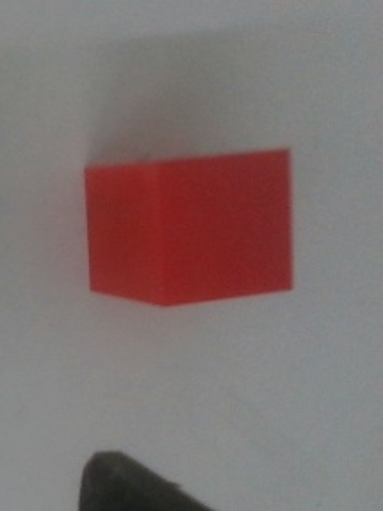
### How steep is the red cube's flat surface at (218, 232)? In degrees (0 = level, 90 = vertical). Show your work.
Normal (right, down, forward): [0.50, 0.06, -0.86]
Up: [0.57, 0.03, -0.82]
Result: 5°

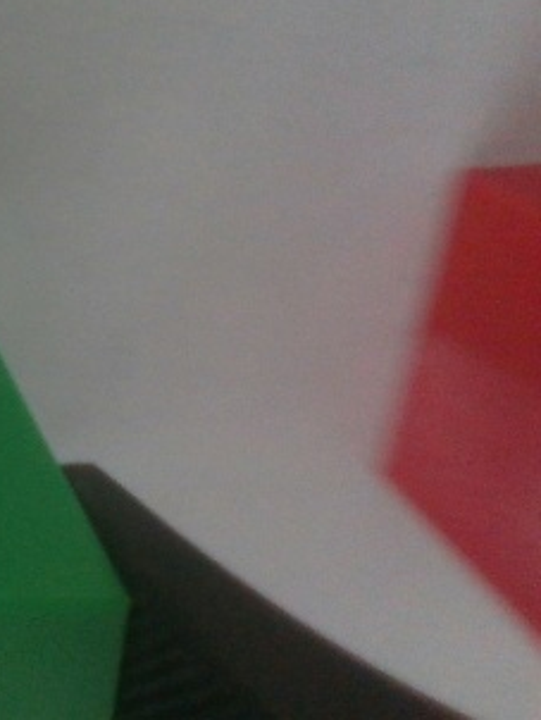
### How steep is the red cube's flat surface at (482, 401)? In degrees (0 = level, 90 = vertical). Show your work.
Normal (right, down, forward): [-0.90, -0.01, -0.43]
Up: [0.45, 0.45, -0.77]
Result: 86°

